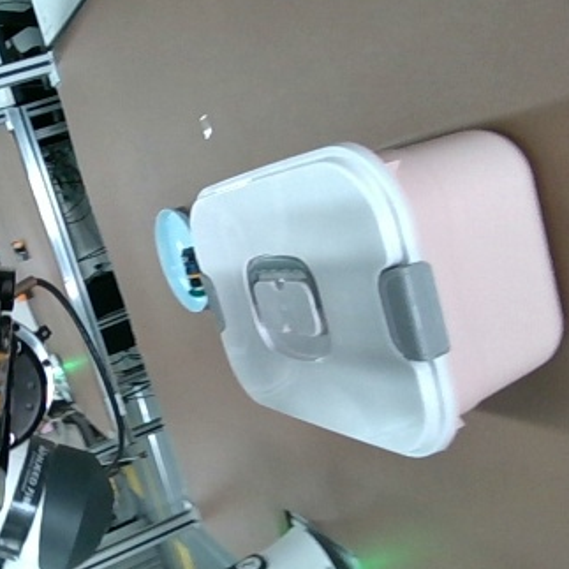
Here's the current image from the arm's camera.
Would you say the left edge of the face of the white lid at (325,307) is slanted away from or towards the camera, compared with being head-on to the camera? Away from the camera
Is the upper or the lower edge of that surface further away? The lower edge
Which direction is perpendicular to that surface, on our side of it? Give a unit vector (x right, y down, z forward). (-0.82, 0.31, -0.49)
